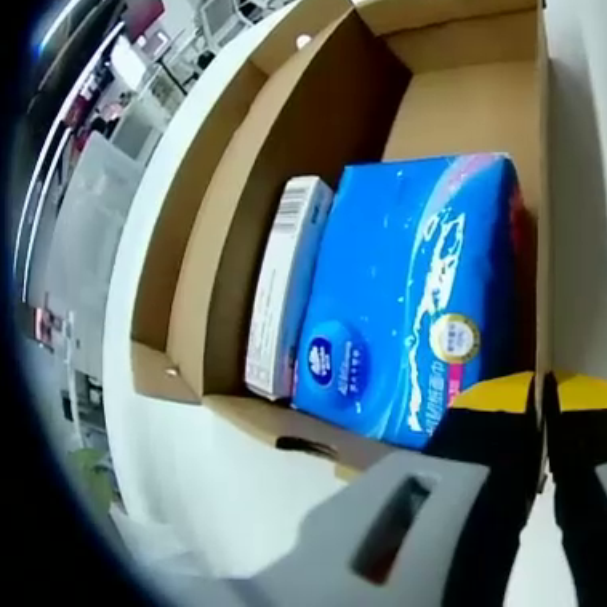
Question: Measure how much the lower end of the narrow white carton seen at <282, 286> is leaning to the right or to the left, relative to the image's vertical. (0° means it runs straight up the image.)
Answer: 13° left

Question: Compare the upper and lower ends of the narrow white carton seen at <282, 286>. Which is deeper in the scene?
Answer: Upper

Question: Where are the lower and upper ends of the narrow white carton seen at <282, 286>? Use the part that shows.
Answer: <265, 399> and <317, 176>

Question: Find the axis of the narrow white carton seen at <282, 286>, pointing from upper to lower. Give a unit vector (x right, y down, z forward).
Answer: x=-0.24, y=0.96, z=-0.13

